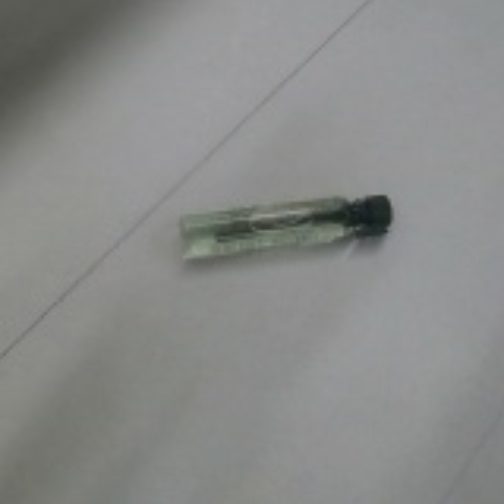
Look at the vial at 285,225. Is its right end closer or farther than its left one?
Farther.
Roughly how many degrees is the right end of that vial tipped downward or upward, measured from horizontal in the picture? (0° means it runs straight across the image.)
Upward by 6 degrees.
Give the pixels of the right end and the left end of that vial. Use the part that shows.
392,213 and 181,236
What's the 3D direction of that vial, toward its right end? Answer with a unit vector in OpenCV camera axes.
[0.98, -0.11, 0.14]
